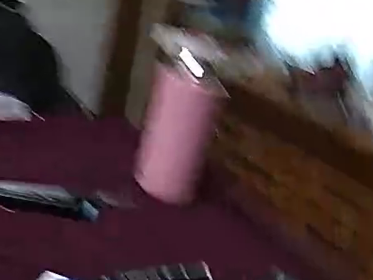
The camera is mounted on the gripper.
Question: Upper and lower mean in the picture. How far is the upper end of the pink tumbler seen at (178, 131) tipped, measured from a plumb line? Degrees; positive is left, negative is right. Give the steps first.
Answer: Ends: upper (192, 63); lower (161, 201)
Axis, lower to upper (right, down, forward): x=0.24, y=-0.94, z=-0.25
Up: x=0.27, y=-0.93, z=-0.25
Result: 2

